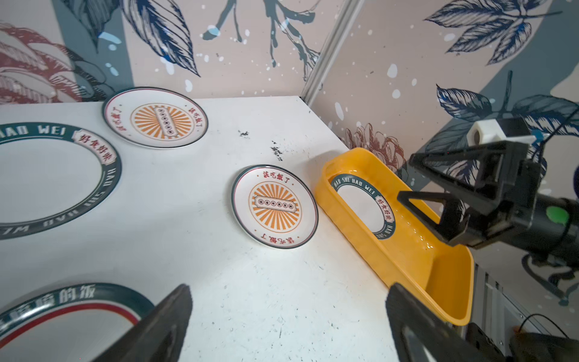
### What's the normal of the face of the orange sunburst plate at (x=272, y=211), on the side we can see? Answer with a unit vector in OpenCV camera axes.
[0.40, -0.63, -0.67]

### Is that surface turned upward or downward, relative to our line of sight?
up

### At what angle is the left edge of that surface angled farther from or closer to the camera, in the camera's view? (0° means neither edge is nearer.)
closer by 23 degrees

